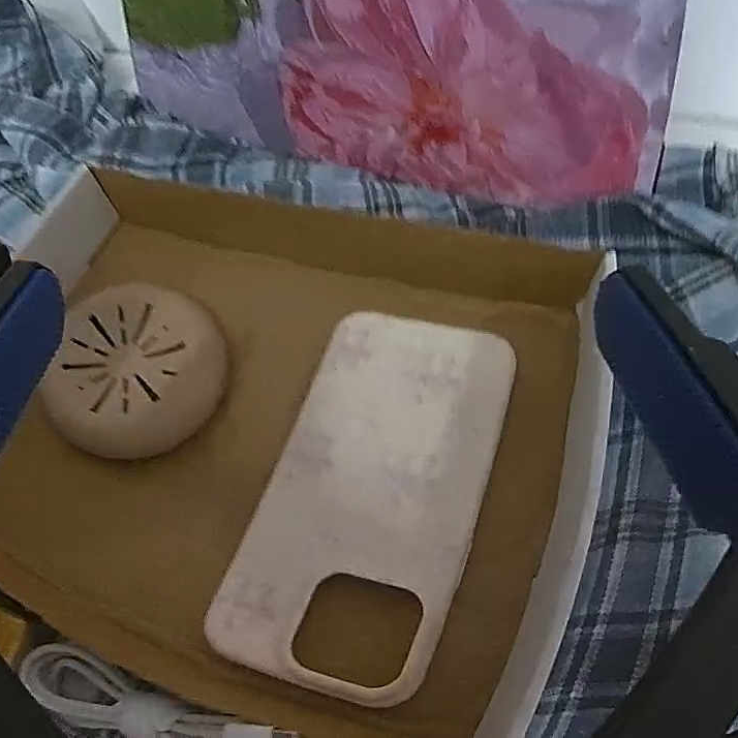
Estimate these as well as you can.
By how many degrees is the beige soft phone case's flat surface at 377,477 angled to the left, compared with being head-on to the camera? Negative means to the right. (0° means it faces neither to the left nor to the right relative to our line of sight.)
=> 5
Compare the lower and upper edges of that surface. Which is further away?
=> upper
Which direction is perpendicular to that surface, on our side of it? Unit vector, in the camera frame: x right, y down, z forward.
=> [-0.10, -0.44, -0.89]
